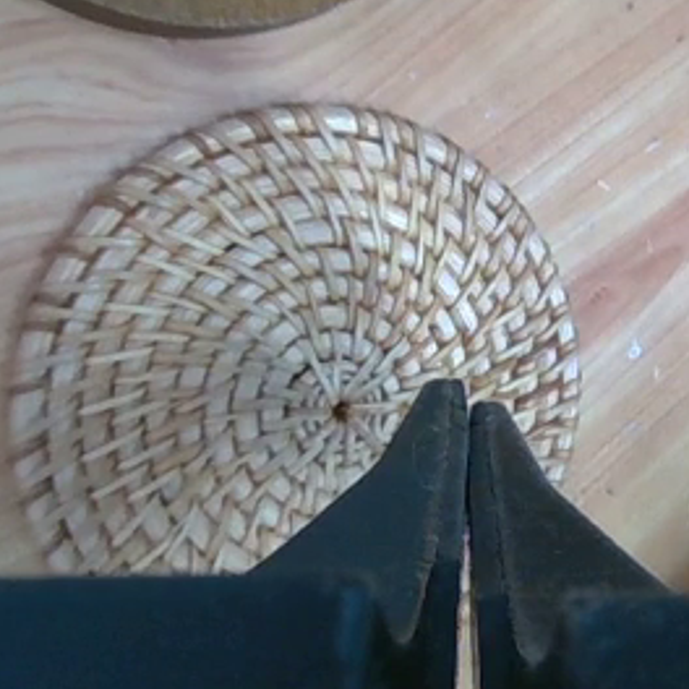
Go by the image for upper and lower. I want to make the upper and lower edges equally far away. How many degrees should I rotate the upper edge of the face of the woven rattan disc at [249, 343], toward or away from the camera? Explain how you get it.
Normal (right, down, forward): (0.36, 0.09, -0.93)
Result: Turn it 5 degrees away from the camera
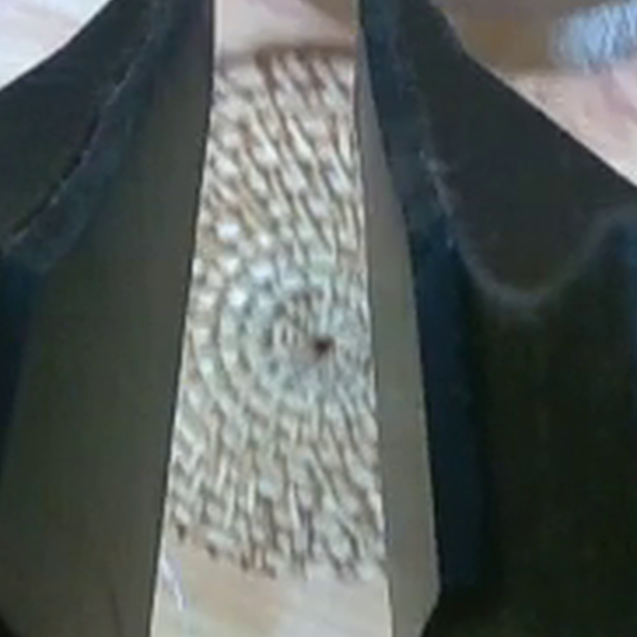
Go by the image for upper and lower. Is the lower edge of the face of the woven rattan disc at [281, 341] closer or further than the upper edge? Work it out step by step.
Normal (right, down, forward): (-0.13, 0.57, -0.81)
Result: Further
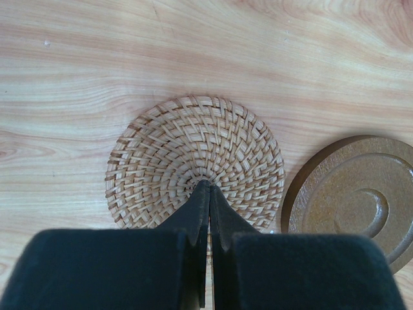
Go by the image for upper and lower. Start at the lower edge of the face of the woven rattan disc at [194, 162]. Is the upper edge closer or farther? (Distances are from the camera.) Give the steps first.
Normal (right, down, forward): (0.15, 0.24, -0.96)
Result: Closer
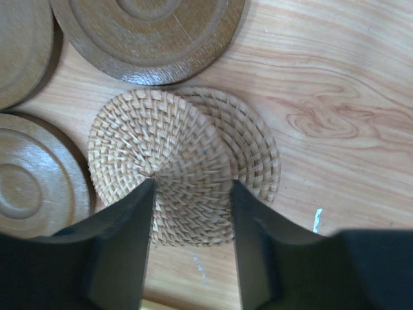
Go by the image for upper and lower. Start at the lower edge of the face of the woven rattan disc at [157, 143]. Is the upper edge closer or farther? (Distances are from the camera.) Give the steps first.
Normal (right, down, forward): (-0.26, 0.17, -0.95)
Result: Closer
